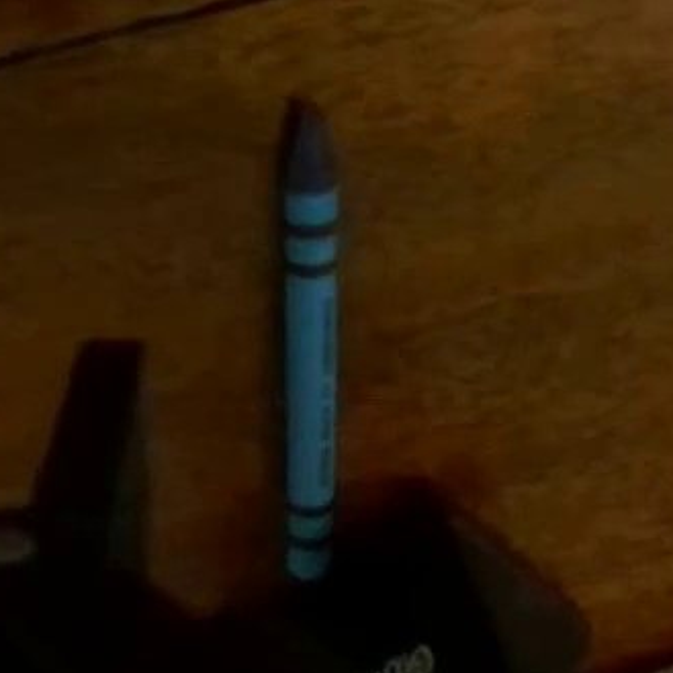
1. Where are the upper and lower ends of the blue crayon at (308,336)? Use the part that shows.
(306,99) and (311,581)
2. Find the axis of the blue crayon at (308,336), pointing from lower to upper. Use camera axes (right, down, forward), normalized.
[0.00, -0.87, -0.50]
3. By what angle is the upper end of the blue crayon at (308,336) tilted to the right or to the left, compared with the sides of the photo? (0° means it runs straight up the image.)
0 deg.
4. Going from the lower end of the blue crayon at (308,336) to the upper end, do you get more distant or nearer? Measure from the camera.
Nearer.
